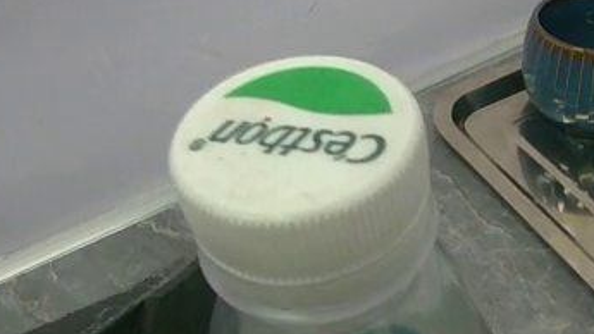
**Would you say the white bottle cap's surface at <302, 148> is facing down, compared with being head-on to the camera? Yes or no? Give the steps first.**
Normal (right, down, forward): [-0.18, -0.67, -0.72]
Result: No.

